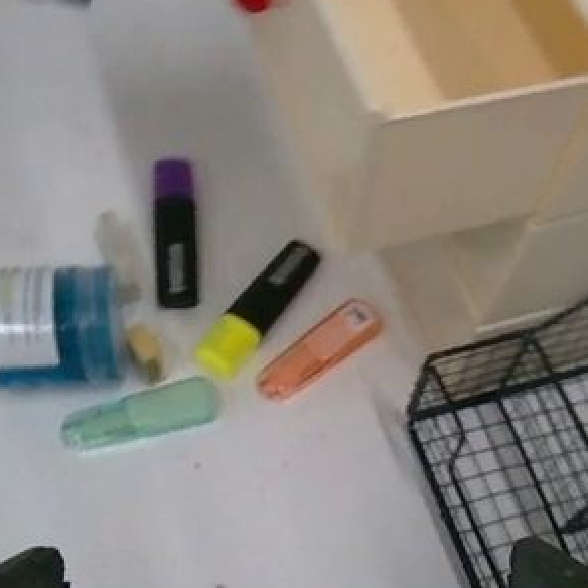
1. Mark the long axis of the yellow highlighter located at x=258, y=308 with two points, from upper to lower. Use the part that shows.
x=310, y=245 and x=207, y=370
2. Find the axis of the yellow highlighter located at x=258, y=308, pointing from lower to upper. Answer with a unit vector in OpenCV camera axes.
(0.54, -0.66, 0.52)
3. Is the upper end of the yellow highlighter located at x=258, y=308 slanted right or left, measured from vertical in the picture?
right
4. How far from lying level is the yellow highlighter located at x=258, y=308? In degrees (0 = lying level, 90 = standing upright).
1°
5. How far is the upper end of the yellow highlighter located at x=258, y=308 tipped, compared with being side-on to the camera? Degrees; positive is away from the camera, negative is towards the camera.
29
